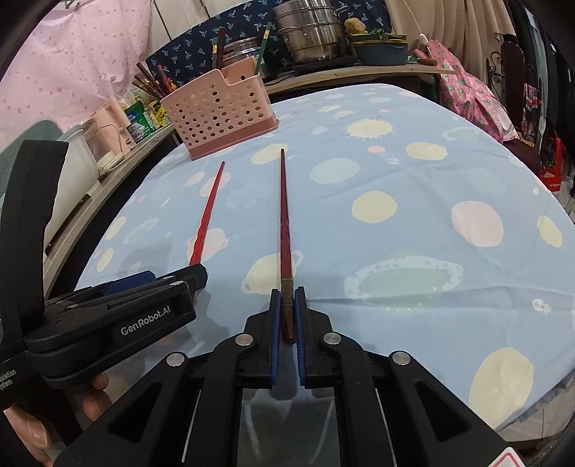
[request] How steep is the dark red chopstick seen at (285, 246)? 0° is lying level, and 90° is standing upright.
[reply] 2°
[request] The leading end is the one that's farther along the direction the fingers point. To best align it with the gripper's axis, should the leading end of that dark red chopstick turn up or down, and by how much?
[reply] turn it 30° down
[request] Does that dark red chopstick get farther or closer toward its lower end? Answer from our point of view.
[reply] closer
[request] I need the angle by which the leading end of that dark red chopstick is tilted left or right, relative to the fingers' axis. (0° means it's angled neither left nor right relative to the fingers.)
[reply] 2° left
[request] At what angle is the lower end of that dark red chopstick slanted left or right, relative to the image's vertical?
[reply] 2° right
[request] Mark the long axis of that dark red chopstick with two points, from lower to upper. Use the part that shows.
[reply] (289, 343) and (282, 148)
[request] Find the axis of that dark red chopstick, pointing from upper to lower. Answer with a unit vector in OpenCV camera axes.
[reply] [0.03, 0.68, -0.74]
